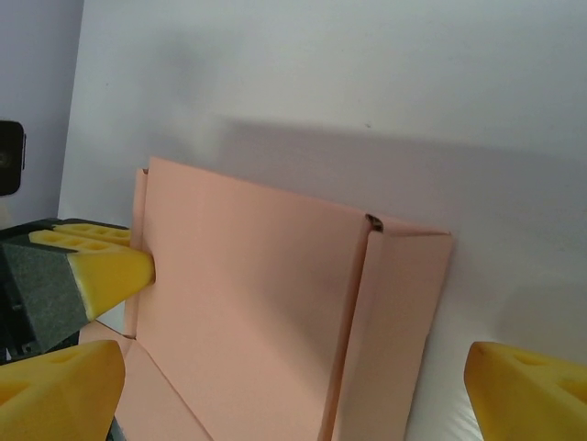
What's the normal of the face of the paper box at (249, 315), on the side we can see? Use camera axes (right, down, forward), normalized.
[-0.73, -0.03, -0.68]

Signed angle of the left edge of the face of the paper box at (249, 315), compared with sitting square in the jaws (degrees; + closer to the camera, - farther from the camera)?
-46

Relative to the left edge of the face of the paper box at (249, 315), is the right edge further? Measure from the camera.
No.

